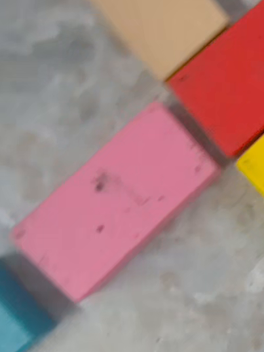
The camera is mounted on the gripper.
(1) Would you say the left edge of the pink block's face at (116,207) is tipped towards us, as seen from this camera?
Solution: No
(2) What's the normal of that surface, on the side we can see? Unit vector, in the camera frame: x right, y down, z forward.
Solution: [-0.31, -0.04, -0.95]
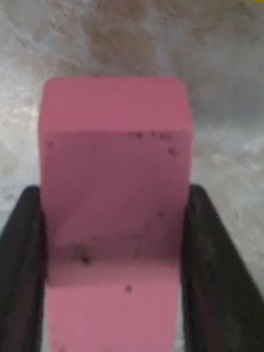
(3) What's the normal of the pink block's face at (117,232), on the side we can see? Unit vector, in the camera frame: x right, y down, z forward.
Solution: [0.05, 0.63, -0.78]
